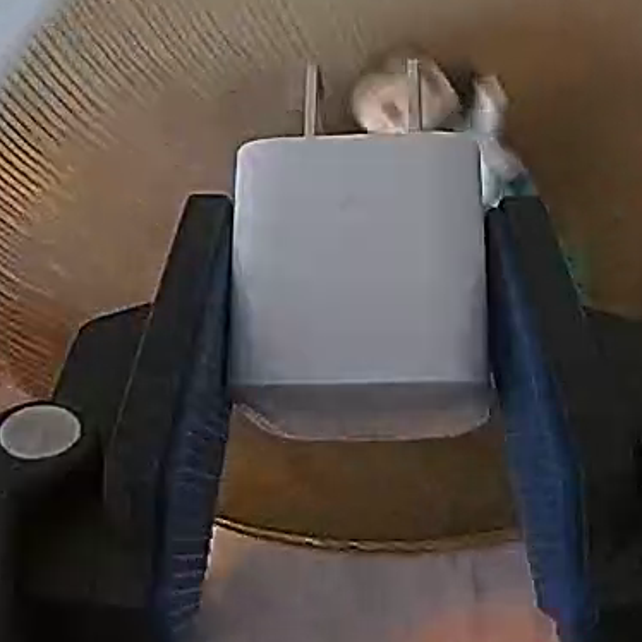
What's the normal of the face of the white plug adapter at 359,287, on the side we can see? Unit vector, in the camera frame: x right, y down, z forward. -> (-0.07, -0.38, -0.92)
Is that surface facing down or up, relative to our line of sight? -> up
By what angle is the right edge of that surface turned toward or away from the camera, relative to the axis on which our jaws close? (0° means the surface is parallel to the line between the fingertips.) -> 3 degrees toward the camera
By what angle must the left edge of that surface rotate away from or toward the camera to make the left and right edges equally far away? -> turn it 3 degrees toward the camera
